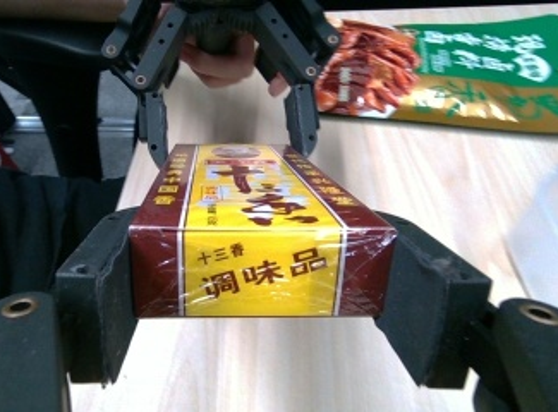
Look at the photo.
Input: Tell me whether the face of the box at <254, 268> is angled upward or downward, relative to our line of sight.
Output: downward
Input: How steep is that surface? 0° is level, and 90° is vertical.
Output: 49°
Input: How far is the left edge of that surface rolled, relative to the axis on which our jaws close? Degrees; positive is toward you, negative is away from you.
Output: 2
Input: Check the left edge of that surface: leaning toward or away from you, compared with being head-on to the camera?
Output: toward me
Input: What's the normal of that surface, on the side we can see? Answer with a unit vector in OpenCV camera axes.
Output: x=0.19, y=0.25, z=-0.95
